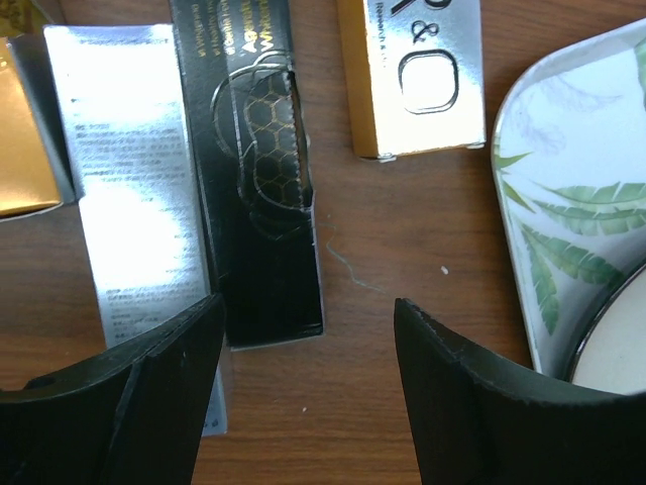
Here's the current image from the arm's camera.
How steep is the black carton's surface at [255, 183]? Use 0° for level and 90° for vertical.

6°.

